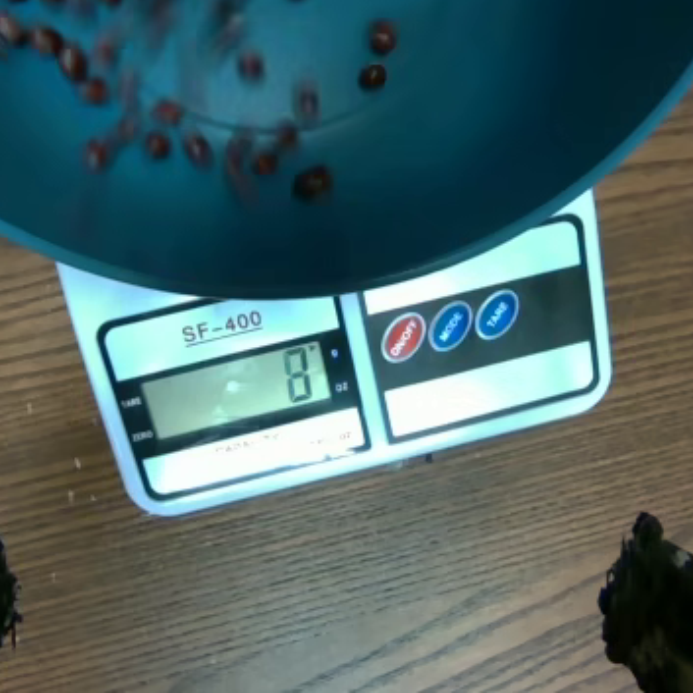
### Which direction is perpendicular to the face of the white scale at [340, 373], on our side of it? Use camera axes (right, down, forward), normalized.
[0.14, 0.23, -0.96]

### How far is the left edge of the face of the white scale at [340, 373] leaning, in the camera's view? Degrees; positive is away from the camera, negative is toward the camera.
-8

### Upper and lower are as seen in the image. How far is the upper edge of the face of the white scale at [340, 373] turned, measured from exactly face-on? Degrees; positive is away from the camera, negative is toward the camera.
-16

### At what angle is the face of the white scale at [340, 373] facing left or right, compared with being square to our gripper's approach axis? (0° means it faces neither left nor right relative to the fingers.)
Right by 6 deg

